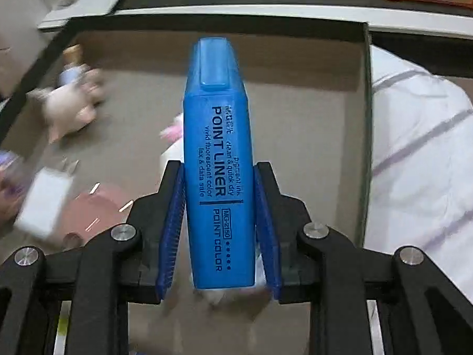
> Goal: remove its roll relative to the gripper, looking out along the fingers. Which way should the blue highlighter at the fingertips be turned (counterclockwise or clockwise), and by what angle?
Turn it CW by 5 degrees
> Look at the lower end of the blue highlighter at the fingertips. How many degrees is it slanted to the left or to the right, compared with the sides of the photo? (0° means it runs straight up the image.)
Right by 4 degrees
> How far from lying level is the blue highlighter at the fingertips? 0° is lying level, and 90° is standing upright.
13 degrees
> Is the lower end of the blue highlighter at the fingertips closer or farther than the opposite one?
Closer
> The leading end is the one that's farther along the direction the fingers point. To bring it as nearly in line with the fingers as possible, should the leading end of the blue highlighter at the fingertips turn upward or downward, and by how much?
Turn it down by 47 degrees
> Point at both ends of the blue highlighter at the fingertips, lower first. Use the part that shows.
column 228, row 288 and column 210, row 37
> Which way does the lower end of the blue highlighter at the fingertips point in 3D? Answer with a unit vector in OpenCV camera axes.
x=0.09, y=0.97, z=-0.21
